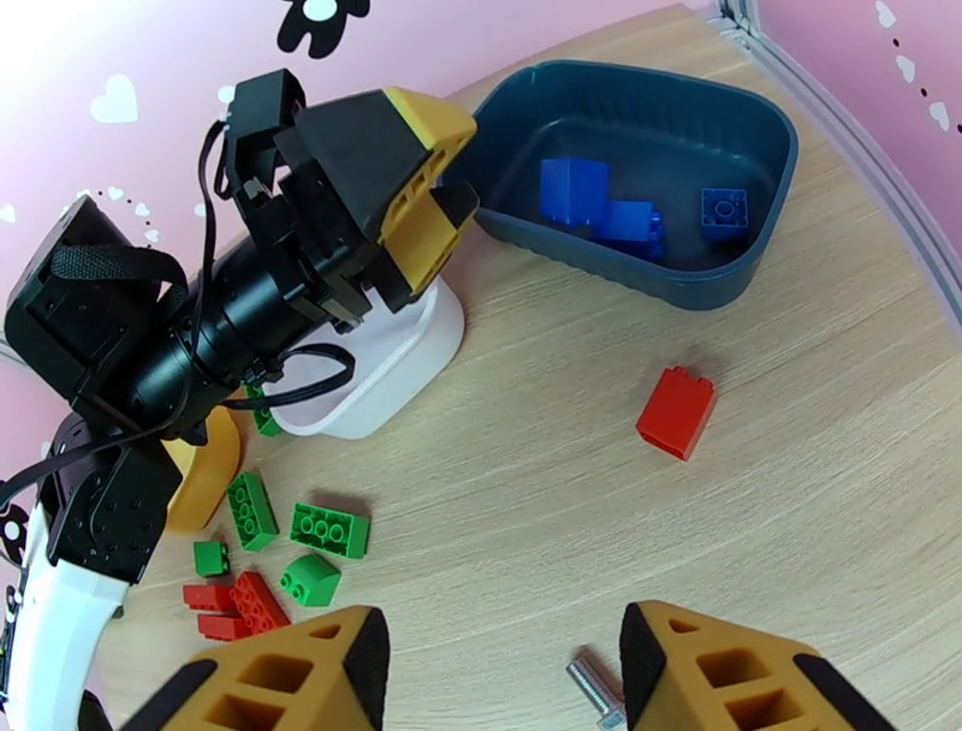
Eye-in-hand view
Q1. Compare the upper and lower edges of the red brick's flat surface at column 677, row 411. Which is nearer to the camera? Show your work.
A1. Normal (right, down, forward): (-0.44, -0.36, -0.82)
Result: Lower

